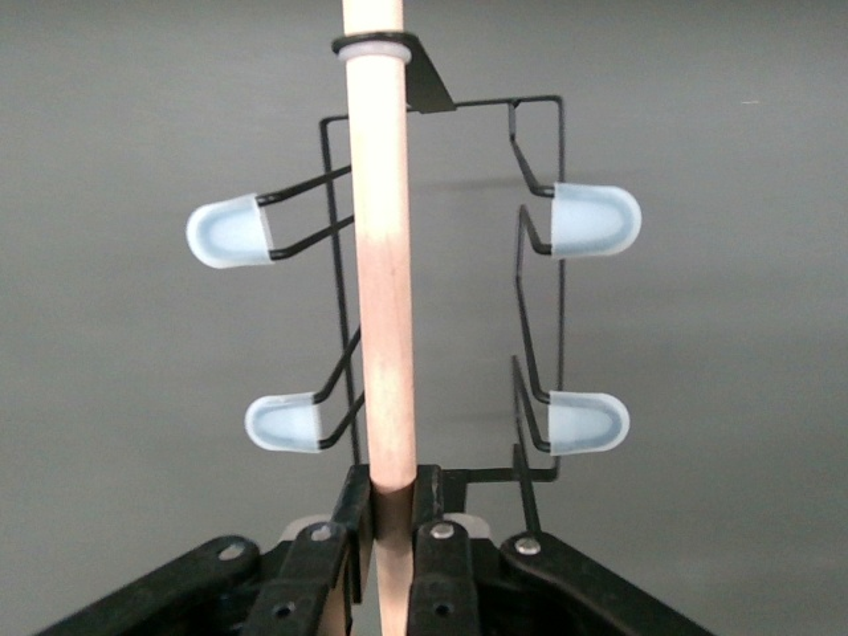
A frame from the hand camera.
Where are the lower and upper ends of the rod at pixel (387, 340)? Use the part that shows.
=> (397, 635) and (377, 53)
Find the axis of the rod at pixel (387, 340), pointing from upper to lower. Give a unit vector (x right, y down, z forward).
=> (0.02, 0.98, 0.21)
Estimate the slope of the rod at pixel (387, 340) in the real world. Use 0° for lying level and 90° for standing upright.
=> 2 degrees
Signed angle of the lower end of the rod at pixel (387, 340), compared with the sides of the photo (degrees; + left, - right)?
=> -2
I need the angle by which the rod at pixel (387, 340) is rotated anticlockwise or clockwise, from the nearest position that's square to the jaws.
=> 0 degrees
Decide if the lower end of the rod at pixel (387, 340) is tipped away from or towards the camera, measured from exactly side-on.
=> away
